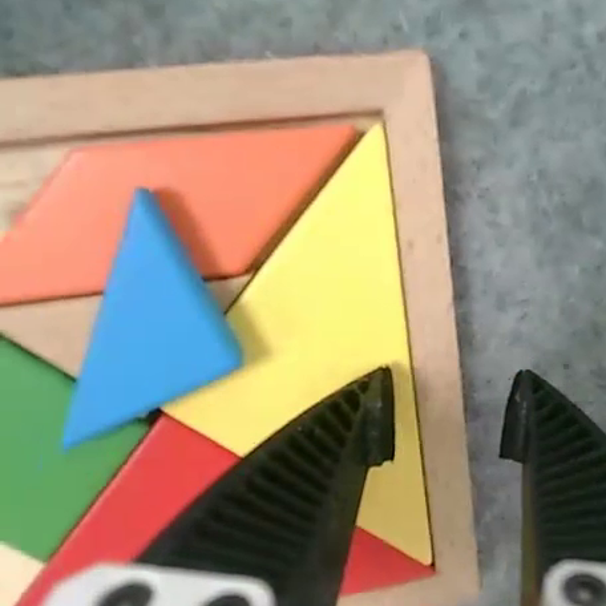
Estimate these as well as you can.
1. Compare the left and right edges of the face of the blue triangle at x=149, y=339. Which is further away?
left
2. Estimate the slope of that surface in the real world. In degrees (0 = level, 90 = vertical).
7°
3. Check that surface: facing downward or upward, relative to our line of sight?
down
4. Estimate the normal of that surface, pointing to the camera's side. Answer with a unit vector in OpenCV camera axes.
[-0.13, 0.20, -0.97]
